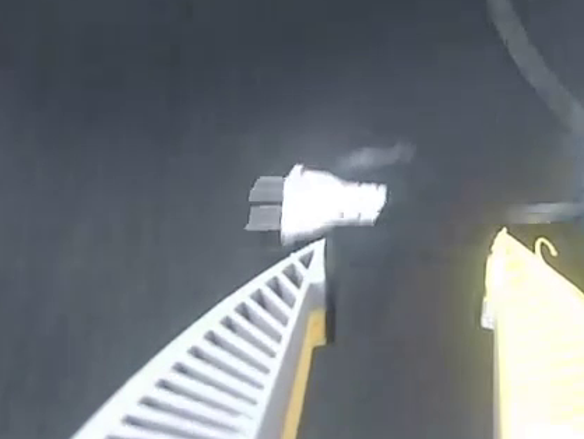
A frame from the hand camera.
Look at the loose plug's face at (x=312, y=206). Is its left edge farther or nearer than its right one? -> farther
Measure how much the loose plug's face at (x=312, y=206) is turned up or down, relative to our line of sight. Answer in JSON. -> {"direction": "up", "degrees": 31}
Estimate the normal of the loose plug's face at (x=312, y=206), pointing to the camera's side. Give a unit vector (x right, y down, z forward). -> [-0.21, -0.48, -0.85]
